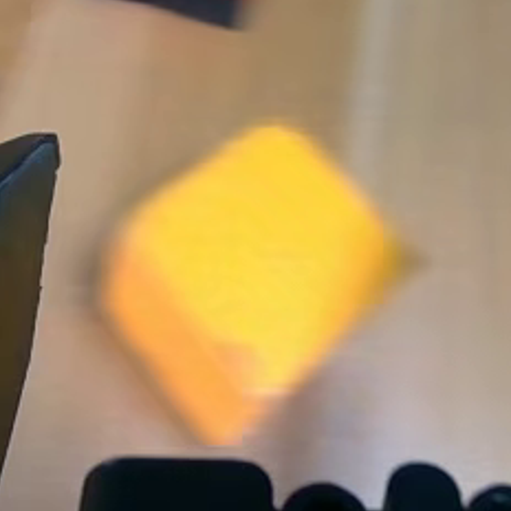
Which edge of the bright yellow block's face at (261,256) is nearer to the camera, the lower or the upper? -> lower
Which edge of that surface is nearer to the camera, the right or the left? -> left
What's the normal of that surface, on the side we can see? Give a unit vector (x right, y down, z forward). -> x=0.20, y=-0.39, z=-0.90
